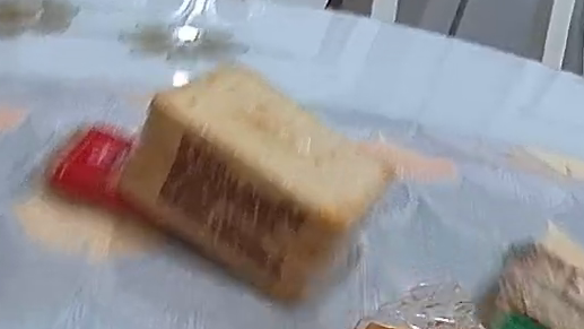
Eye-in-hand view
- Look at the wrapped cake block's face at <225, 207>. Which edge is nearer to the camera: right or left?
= The right edge
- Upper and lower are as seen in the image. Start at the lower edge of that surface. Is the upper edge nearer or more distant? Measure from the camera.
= Nearer
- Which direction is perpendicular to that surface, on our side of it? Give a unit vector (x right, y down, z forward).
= (-0.38, 0.24, -0.89)
